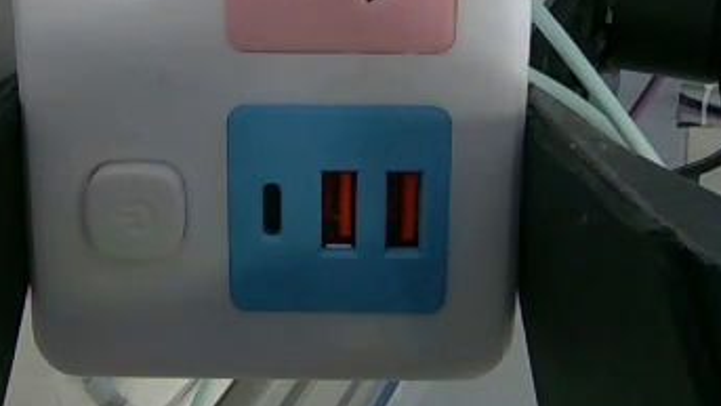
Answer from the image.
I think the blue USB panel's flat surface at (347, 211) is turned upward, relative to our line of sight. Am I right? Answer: No.
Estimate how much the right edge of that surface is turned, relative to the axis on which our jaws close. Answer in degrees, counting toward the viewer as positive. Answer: 3
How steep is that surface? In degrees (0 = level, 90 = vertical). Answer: 59°.
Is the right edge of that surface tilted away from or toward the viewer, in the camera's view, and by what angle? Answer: 1° toward.
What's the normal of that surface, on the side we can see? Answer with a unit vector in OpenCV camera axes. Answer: (0.00, 0.39, -0.92)
